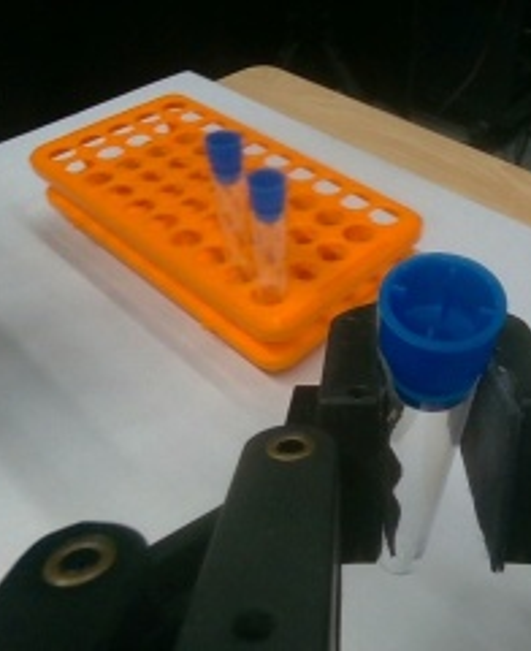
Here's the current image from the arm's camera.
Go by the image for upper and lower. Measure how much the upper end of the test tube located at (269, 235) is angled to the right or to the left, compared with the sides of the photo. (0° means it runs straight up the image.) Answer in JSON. {"direction": "left", "degrees": 3}
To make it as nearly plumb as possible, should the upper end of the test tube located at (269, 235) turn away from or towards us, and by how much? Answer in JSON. {"turn": "away", "degrees": 4}
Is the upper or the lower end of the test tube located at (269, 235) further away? The lower end.
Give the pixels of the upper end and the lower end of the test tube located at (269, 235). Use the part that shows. (265, 169) and (272, 299)
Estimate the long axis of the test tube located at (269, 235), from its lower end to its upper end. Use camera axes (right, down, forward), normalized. [-0.05, -0.64, -0.77]
